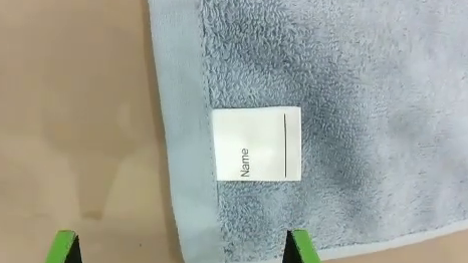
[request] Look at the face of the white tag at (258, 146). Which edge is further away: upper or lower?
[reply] the lower edge
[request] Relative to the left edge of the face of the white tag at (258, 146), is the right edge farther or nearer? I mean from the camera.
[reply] farther
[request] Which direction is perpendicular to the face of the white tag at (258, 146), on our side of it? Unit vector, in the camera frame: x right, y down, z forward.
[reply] (0.16, 0.35, -0.92)
